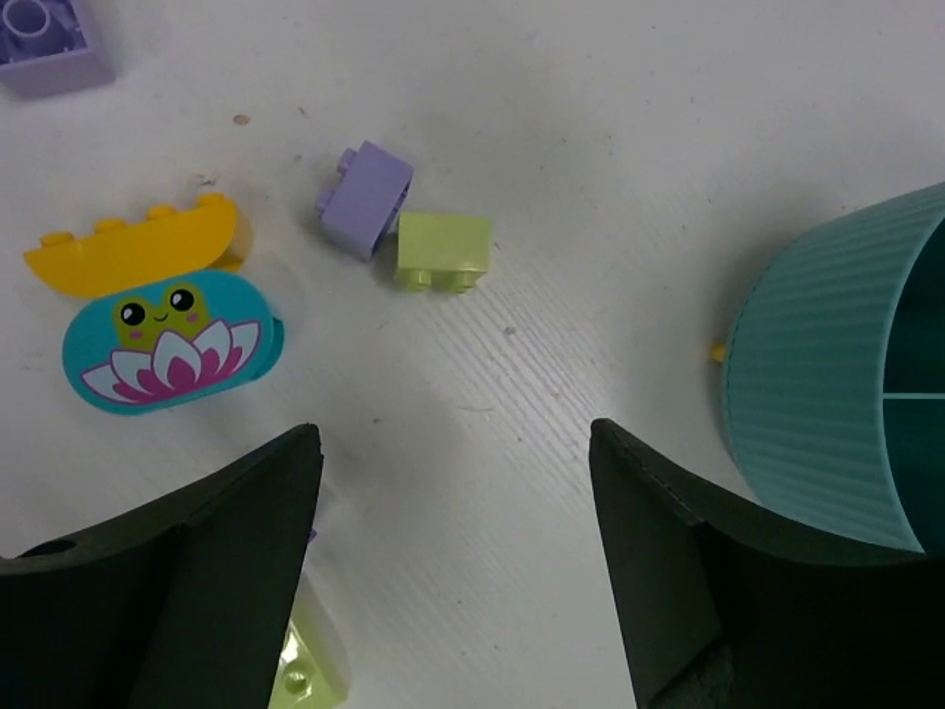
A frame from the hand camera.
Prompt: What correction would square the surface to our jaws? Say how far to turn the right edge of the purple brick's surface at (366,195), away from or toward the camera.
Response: Turn it 10 degrees toward the camera.

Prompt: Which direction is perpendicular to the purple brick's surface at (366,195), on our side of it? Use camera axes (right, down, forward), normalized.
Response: x=0.17, y=-0.01, z=-0.99

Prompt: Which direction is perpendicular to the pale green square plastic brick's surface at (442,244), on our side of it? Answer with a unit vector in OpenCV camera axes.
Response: x=0.19, y=-0.01, z=-0.98

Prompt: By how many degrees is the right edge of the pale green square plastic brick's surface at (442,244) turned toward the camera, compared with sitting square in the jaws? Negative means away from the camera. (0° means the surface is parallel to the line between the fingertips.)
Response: -11

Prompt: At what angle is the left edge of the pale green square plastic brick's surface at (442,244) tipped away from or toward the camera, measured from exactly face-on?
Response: 8 degrees toward.

